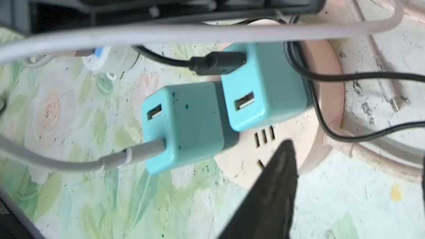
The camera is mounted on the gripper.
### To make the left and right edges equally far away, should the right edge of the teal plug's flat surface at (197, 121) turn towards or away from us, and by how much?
turn it 33° towards us

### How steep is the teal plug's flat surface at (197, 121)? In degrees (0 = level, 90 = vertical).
85°

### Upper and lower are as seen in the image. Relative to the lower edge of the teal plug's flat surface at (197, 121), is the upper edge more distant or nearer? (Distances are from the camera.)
more distant

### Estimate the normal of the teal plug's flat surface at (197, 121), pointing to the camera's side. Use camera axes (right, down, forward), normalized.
x=0.56, y=-0.22, z=-0.80

